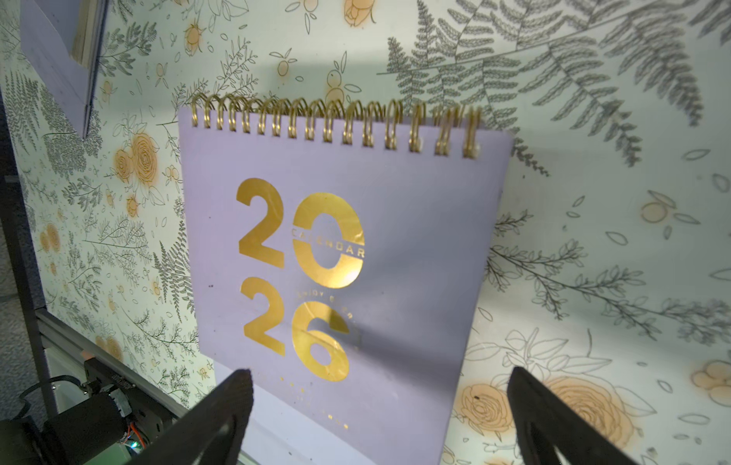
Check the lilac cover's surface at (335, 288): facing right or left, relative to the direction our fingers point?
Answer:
left
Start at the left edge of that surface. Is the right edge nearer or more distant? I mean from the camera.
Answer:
nearer
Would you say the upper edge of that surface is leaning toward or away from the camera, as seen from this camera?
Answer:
toward the camera
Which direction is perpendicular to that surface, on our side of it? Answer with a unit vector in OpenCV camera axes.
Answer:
(-0.43, 0.19, -0.88)
